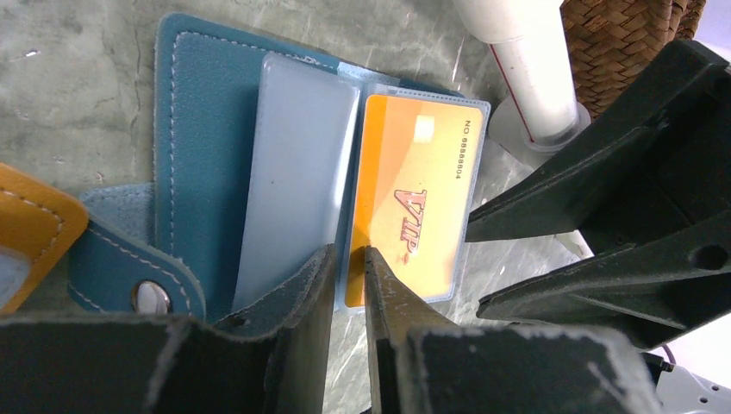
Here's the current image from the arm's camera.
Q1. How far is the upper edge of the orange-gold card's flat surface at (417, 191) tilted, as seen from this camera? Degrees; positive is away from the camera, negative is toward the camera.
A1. -18

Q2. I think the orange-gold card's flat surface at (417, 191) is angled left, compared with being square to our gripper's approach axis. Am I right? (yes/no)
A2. No

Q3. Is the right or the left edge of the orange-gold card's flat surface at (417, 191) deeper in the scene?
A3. Right

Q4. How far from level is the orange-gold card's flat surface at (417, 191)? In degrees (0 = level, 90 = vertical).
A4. 18 degrees

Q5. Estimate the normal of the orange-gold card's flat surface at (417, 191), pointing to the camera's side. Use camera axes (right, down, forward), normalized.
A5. x=0.49, y=0.28, z=-0.82

